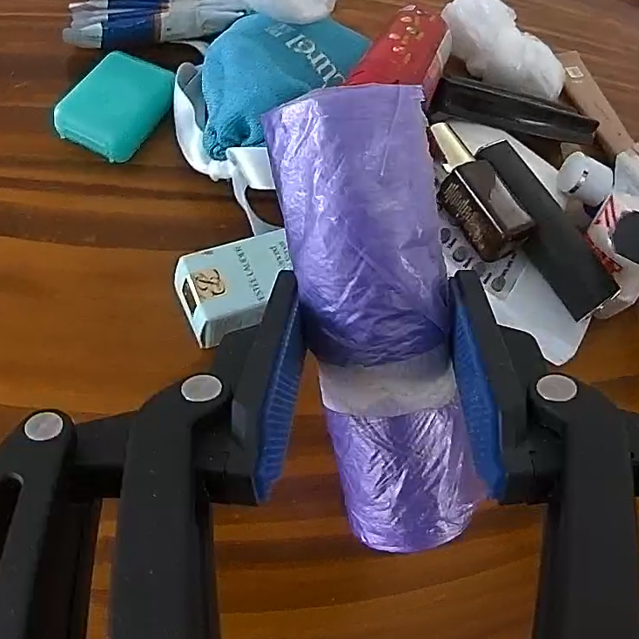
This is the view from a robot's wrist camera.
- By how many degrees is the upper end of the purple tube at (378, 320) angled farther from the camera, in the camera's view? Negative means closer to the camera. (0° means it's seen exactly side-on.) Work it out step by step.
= Ends: upper (342, 86); lower (415, 550)
Axis, lower to upper (right, down, forward): x=-0.15, y=-0.97, z=-0.19
Result: -14
